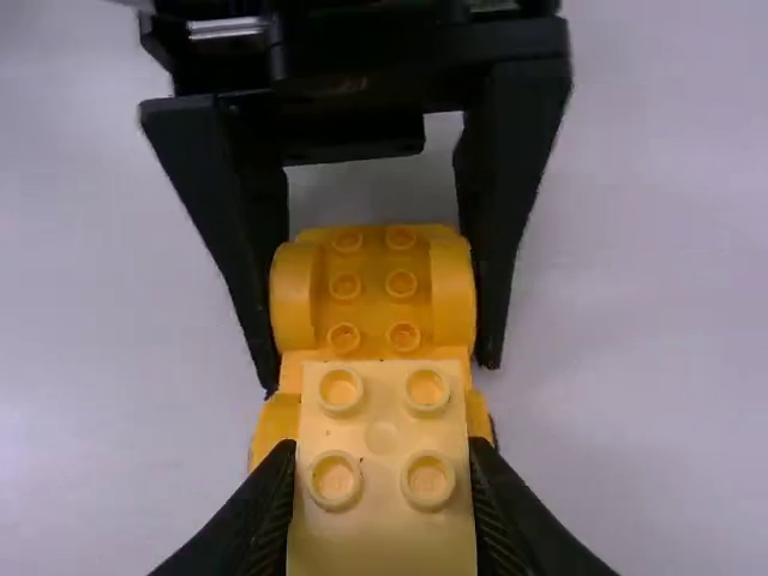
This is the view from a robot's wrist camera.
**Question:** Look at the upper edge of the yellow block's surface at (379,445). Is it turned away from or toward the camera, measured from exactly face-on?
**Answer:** away

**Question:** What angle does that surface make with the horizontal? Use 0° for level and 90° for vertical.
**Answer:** 4°

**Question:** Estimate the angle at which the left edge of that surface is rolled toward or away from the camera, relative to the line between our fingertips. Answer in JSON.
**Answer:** {"direction": "away", "degrees": 1}

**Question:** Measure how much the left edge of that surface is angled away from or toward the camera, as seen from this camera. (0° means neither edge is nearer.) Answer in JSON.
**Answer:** {"direction": "away", "degrees": 3}

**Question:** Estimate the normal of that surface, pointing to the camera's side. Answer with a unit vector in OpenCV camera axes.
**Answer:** [-0.04, -0.53, -0.85]

